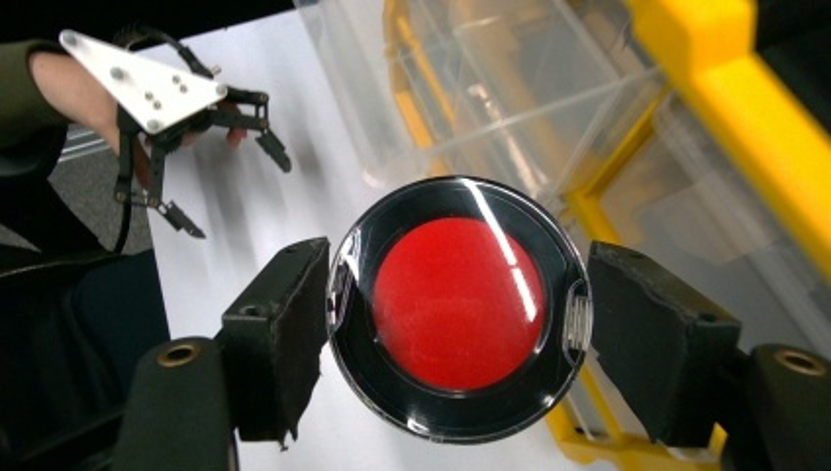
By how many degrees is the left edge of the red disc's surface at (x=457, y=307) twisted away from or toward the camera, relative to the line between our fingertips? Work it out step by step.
Normal (right, down, forward): x=0.00, y=-0.26, z=-0.97
Line between the fingertips: x=1.00, y=0.01, z=0.01
Result: away by 1°

